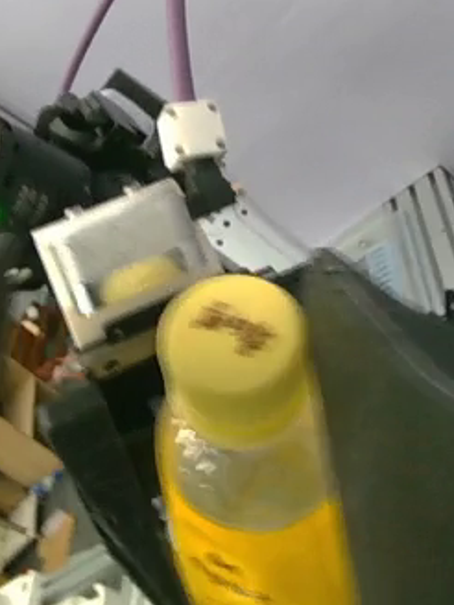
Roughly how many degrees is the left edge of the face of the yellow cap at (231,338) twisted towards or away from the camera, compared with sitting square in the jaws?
Away by 27°

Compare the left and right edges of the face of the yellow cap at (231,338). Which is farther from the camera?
Left

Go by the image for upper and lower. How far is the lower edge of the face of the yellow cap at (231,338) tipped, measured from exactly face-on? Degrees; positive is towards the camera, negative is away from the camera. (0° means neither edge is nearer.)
24

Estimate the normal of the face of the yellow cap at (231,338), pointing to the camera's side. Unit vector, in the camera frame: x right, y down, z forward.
[-0.38, -0.41, -0.83]

